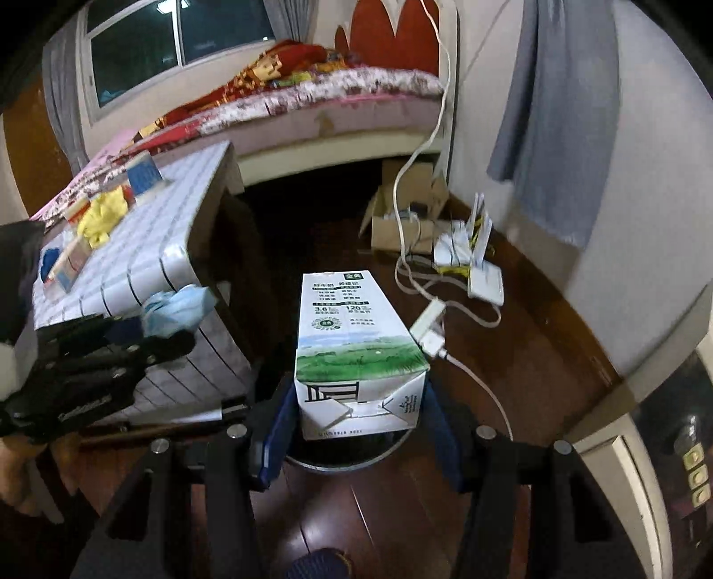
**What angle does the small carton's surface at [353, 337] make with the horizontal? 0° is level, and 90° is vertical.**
19 deg.

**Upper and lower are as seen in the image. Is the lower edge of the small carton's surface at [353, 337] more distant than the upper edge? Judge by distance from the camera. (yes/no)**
No.

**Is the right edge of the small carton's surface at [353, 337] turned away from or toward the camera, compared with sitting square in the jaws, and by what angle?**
0 deg.

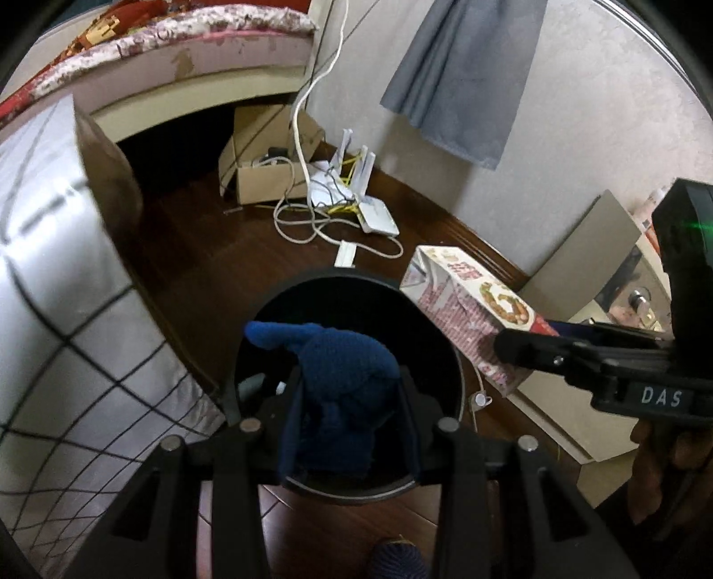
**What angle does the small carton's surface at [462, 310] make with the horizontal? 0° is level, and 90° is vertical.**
77 deg.

